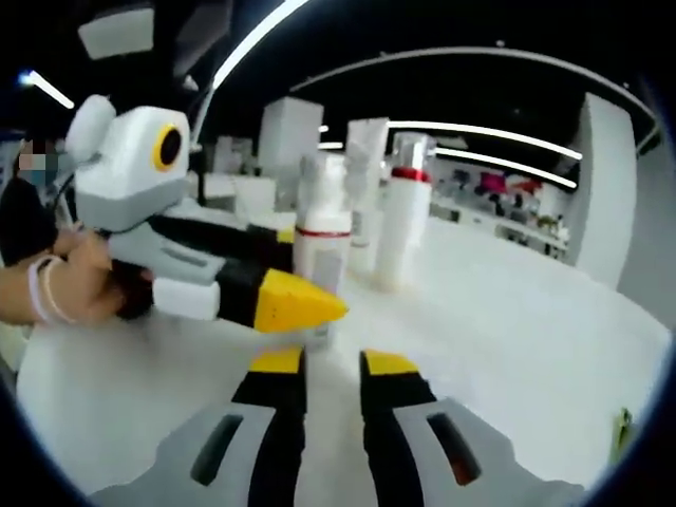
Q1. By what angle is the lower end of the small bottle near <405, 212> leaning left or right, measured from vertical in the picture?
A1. left by 10 degrees

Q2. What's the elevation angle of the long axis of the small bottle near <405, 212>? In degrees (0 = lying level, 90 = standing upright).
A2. 86 degrees

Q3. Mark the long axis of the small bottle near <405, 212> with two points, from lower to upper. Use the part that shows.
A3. <389, 290> and <416, 133>

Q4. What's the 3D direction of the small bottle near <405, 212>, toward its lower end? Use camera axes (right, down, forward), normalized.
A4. x=-0.14, y=0.95, z=0.28

